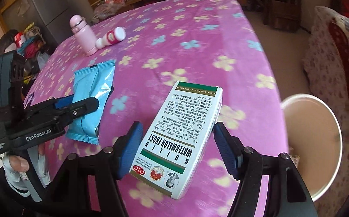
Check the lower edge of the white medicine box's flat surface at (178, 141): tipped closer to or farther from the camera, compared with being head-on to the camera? Closer
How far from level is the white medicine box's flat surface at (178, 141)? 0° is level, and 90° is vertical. 3°
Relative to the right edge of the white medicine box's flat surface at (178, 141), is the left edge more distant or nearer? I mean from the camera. More distant
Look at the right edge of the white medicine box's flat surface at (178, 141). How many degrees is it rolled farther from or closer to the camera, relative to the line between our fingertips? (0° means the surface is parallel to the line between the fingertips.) Closer by 16°
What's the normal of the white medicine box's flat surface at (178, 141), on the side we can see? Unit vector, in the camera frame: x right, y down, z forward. (-0.28, -0.45, -0.85)
